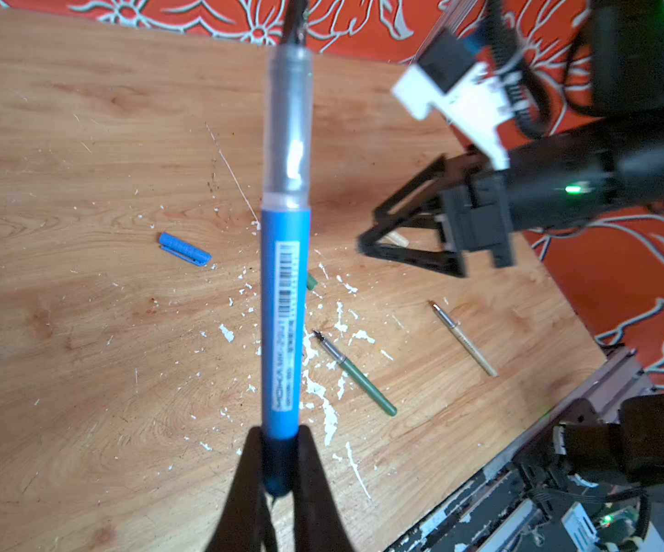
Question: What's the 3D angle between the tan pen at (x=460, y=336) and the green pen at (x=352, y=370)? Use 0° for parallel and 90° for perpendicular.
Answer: 8 degrees.

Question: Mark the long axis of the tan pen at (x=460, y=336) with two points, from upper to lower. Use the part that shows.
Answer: (x=429, y=300) and (x=495, y=377)

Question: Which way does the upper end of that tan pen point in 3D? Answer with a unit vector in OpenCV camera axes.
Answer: x=-0.65, y=-0.76, z=0.03

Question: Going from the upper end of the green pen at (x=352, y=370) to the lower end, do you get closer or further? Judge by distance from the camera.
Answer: Further.

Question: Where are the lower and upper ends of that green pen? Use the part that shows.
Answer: (x=395, y=414) and (x=313, y=331)

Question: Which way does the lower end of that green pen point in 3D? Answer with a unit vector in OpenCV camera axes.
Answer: x=0.73, y=0.68, z=0.07

